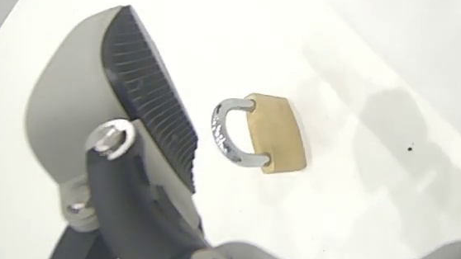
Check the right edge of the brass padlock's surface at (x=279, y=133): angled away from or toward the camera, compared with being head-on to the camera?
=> away from the camera
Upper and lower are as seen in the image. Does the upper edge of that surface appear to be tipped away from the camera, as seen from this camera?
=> yes
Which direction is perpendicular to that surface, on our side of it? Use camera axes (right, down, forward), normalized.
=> x=0.67, y=-0.35, z=-0.66
